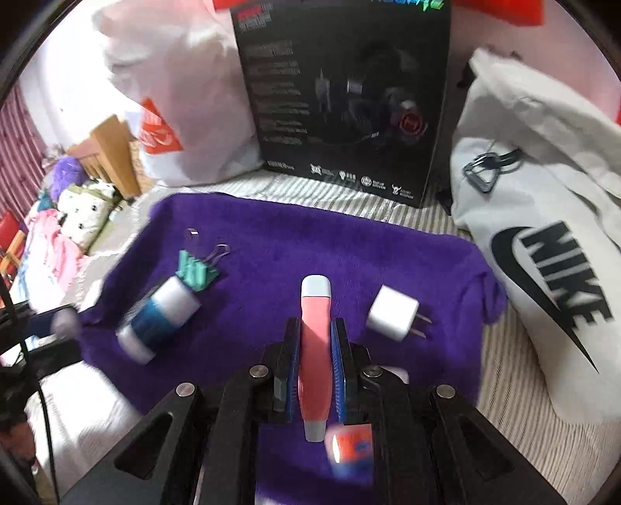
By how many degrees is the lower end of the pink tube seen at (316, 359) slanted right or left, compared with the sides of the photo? 1° left.
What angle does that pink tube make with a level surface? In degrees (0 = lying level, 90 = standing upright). 4°.
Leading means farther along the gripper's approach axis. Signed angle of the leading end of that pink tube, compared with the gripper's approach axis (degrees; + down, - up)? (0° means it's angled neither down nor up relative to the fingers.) -44
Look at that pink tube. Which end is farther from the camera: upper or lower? Upper.
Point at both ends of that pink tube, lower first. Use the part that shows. (314, 441) and (317, 275)
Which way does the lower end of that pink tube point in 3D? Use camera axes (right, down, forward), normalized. (-0.03, 0.83, -0.56)
